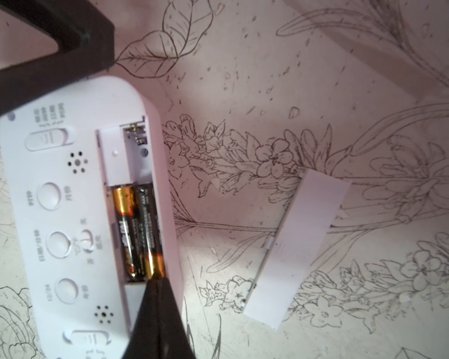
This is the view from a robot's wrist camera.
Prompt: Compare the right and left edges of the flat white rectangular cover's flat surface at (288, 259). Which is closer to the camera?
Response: the left edge

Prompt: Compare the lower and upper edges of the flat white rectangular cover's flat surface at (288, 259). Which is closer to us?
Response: the upper edge

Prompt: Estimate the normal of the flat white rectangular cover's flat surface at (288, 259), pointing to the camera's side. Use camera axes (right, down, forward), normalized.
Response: x=0.14, y=0.15, z=-0.98

